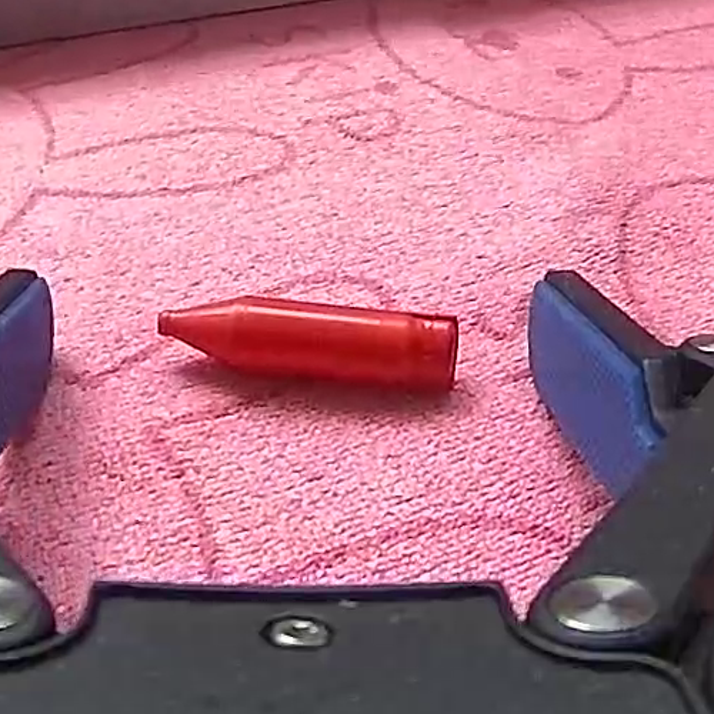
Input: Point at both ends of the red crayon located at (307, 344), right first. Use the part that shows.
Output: (459, 359) and (156, 325)
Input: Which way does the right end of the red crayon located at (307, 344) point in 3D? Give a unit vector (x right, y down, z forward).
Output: (0.99, 0.11, -0.06)
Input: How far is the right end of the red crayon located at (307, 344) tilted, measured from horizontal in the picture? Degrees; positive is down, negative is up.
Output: 6
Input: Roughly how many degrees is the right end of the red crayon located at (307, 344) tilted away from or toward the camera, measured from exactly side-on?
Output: 6 degrees toward the camera.
